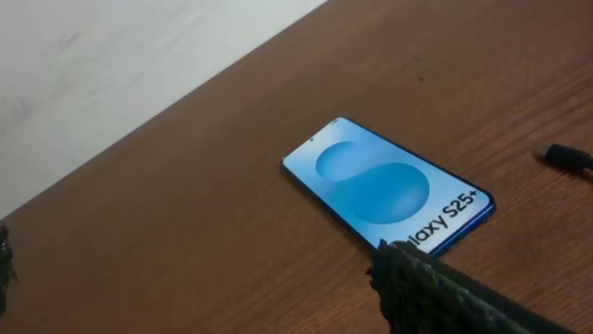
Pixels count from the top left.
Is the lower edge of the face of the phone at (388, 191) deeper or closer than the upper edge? Closer.
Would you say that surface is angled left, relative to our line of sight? Yep.
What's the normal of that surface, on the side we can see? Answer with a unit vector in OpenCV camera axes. [-0.41, -0.65, -0.63]
